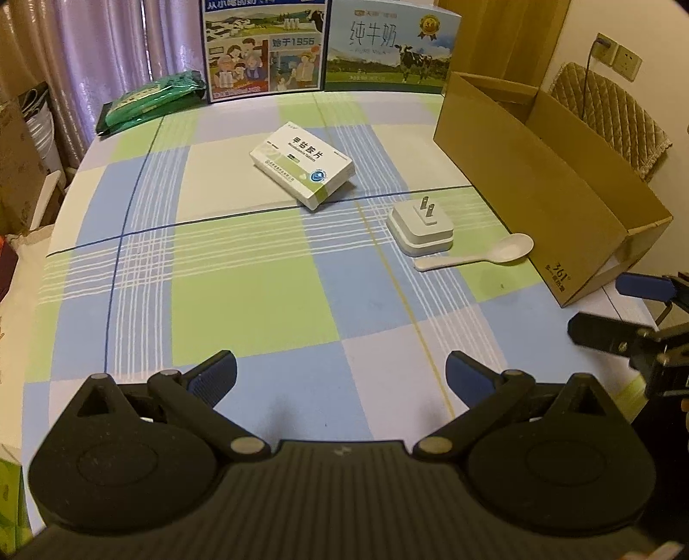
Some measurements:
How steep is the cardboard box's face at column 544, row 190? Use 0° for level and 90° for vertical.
88°
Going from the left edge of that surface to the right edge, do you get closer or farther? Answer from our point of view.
Closer
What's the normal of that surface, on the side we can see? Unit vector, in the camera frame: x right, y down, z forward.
[-0.95, 0.23, -0.23]
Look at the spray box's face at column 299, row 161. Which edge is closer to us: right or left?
Right
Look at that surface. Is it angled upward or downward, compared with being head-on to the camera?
Up
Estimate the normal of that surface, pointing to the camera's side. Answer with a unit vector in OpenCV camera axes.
[-0.15, -0.33, -0.93]
